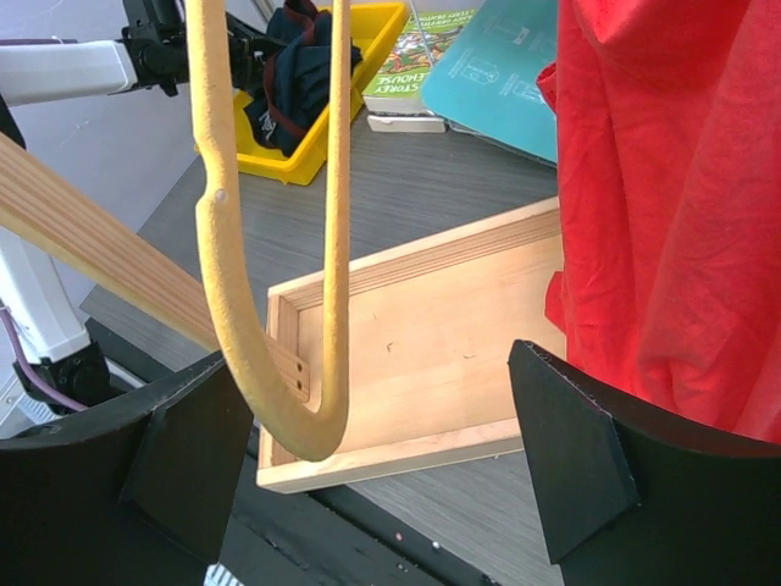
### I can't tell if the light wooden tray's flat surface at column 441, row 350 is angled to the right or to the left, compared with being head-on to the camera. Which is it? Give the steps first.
Normal (right, down, forward): [-0.36, -0.47, -0.80]
Result: left

